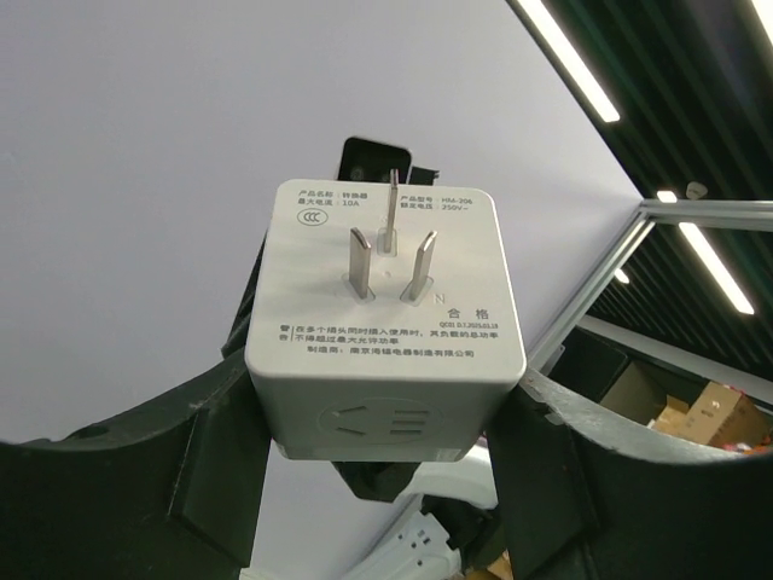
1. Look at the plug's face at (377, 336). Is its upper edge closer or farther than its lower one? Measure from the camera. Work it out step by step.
Normal (right, down, forward): [0.08, -0.56, -0.83]
Result: Farther.
